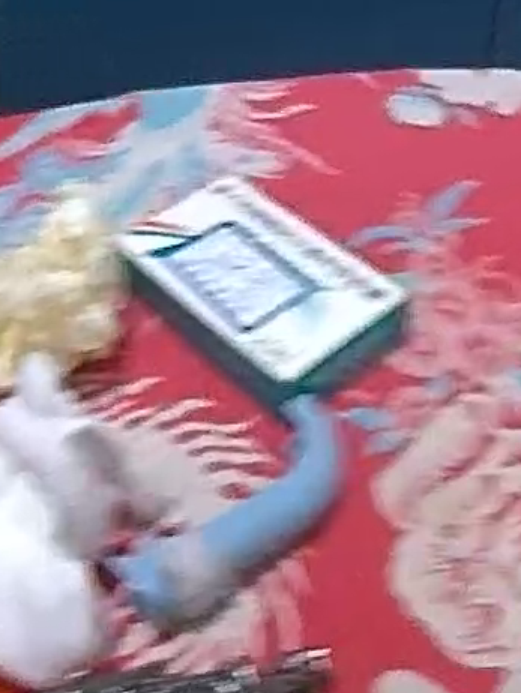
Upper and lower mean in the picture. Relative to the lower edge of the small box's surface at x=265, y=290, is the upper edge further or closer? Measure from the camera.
Further

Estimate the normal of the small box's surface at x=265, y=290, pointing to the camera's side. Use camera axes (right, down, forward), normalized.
(-0.09, -0.71, -0.69)

